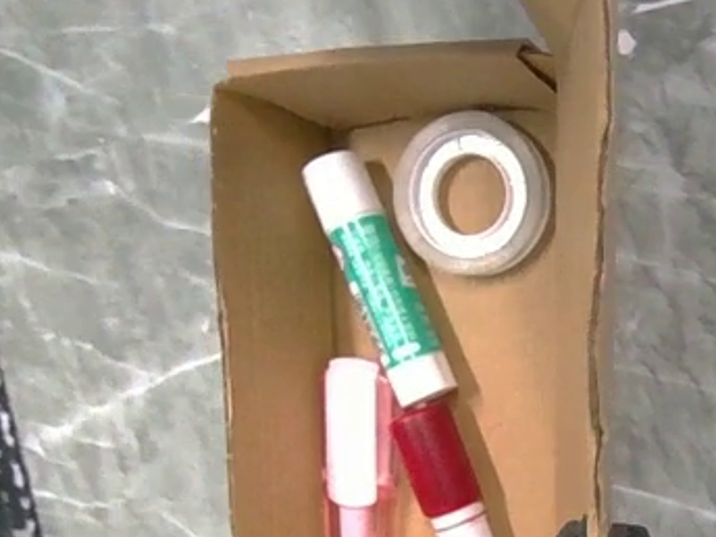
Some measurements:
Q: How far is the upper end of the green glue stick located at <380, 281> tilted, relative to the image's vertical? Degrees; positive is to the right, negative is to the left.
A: -23
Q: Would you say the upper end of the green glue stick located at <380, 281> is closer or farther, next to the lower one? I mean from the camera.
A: farther
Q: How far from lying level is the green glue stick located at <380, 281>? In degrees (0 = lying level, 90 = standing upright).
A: 3 deg
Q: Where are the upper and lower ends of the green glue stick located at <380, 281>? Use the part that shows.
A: <326, 154> and <430, 399>
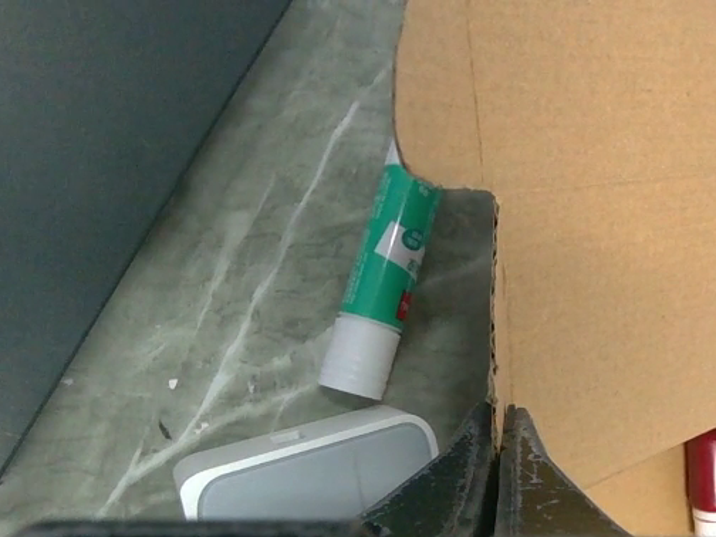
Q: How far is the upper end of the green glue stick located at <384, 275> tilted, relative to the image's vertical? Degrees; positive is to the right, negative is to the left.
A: 17
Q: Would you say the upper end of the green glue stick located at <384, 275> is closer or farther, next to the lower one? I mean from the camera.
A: farther
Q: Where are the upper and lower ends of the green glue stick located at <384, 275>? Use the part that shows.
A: <421, 154> and <348, 395>
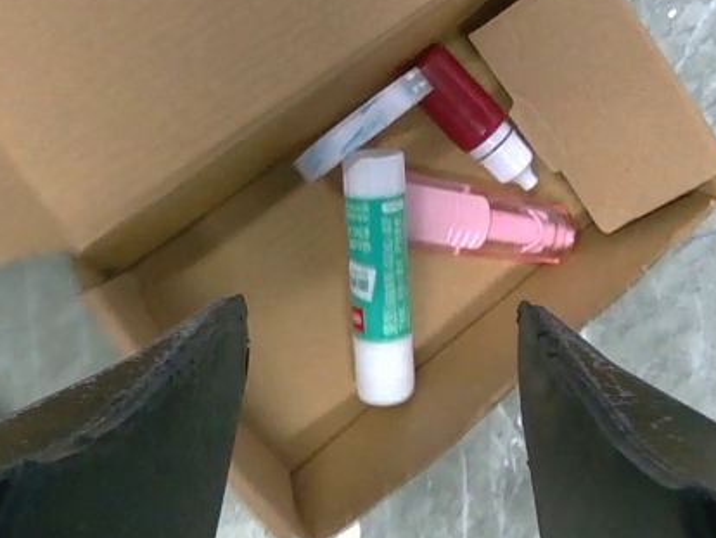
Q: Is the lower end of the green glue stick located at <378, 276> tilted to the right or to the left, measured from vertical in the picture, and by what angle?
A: 3 deg right
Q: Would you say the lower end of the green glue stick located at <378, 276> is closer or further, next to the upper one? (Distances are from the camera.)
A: further
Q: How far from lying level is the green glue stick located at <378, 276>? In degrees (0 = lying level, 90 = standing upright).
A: 12 deg
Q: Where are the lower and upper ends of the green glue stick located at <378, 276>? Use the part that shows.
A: <385, 406> and <372, 149>
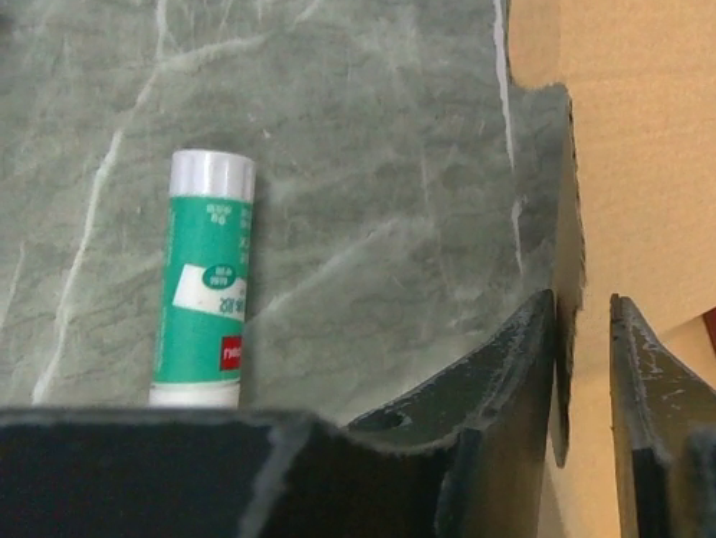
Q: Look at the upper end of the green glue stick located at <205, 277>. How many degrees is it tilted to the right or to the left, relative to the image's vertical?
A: 5 deg right
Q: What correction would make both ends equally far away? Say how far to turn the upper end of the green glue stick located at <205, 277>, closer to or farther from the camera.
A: turn it 2 deg closer to the camera
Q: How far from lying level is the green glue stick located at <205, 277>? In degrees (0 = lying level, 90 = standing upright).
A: 0 deg
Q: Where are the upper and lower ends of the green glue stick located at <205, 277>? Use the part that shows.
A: <217, 151> and <193, 409>
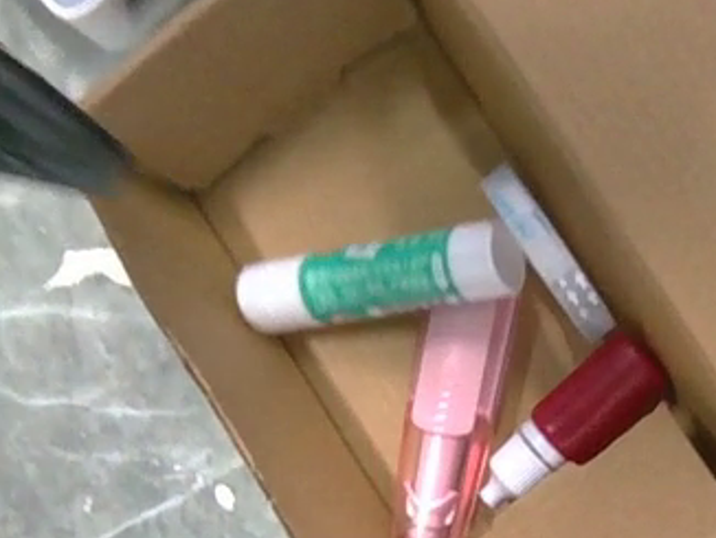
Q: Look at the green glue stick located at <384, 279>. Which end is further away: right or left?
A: left
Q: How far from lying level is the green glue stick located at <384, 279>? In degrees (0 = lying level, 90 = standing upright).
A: 12 deg
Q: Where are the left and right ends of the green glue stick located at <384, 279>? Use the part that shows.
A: <238, 305> and <523, 255>
